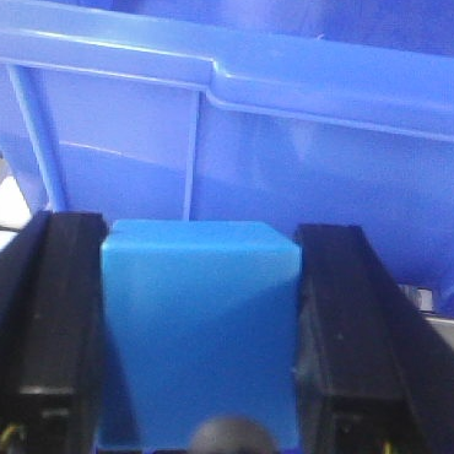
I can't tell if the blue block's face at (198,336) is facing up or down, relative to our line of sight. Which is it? down
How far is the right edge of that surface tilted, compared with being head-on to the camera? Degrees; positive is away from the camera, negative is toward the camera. 5
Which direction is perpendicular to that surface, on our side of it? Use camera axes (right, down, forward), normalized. (0.12, 0.29, -0.95)
